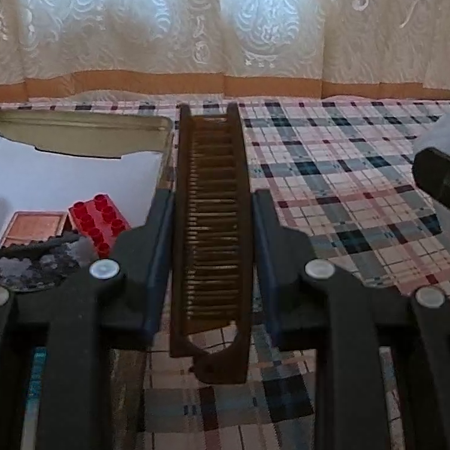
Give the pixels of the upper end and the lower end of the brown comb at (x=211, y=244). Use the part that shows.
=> (x=214, y=103) and (x=208, y=383)
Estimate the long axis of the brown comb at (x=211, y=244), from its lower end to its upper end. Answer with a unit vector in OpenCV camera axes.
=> x=0.00, y=-0.89, z=0.46
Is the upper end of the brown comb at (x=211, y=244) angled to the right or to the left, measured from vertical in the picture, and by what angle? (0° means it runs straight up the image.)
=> 1 degree to the right
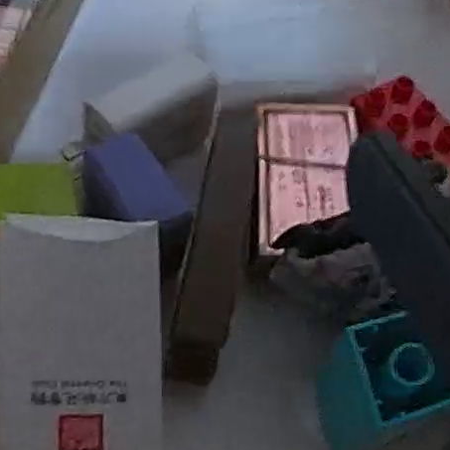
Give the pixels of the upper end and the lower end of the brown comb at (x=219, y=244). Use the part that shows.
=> (x=243, y=103) and (x=187, y=383)
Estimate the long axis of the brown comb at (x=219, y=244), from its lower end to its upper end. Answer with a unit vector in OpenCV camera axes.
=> x=0.13, y=-0.80, z=0.59
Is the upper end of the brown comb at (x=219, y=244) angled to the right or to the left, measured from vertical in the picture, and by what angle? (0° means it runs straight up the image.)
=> 11 degrees to the right
